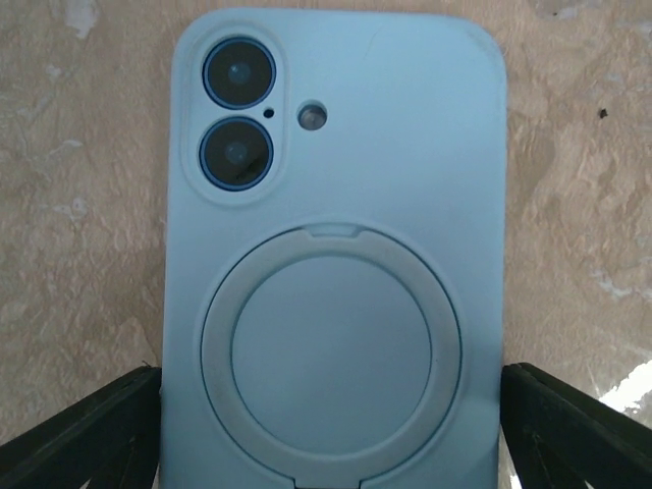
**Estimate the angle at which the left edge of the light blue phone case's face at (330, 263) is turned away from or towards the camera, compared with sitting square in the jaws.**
towards the camera by 1°

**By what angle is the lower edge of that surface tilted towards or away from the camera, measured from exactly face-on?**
away from the camera by 2°

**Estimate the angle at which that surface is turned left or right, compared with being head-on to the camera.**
right by 1°

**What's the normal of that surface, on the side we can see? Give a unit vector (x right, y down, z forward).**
[0.00, -0.01, -1.00]

